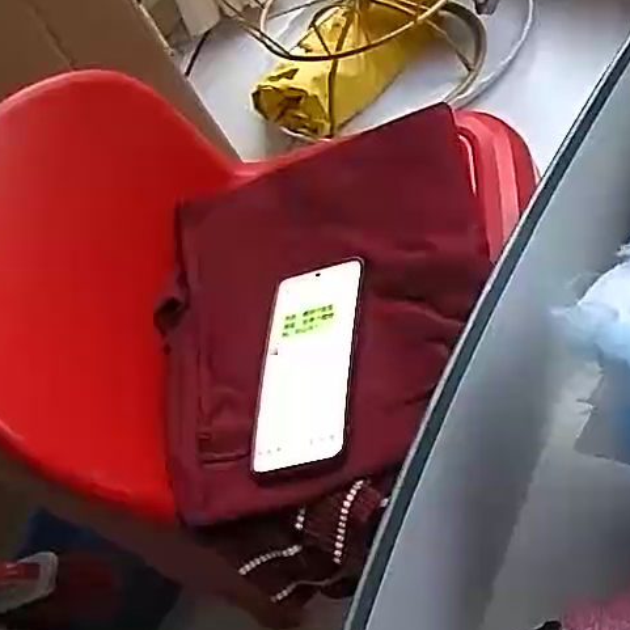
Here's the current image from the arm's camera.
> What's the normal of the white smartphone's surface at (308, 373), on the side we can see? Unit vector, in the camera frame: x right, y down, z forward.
[-0.40, -0.53, -0.75]
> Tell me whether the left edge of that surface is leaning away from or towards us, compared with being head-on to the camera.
away
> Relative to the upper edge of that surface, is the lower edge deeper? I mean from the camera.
no
